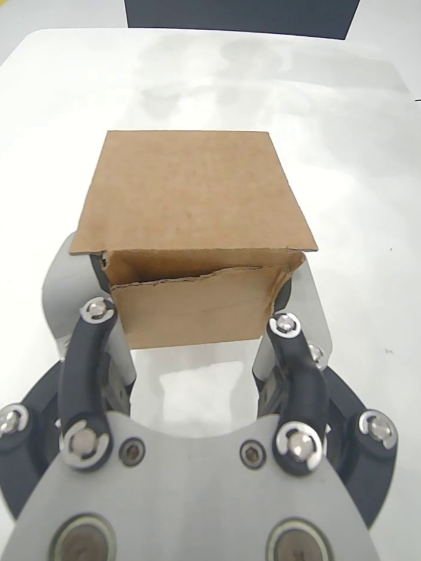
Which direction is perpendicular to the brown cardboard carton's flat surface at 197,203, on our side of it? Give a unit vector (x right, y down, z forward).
(0.09, -0.51, -0.85)
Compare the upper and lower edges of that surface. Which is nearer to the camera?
The lower edge.
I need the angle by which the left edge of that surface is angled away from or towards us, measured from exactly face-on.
4 deg towards us.
